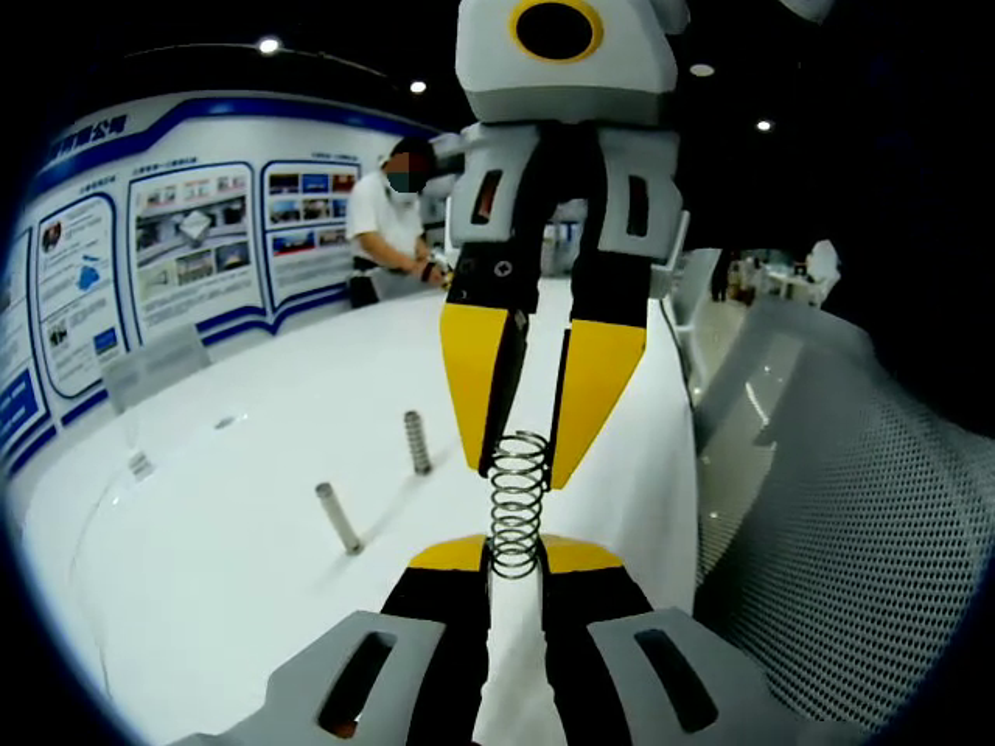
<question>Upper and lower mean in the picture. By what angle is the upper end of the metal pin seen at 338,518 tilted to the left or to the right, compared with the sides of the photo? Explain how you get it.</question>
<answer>Ends: upper 321,483; lower 357,553
Result: left by 28 degrees</answer>
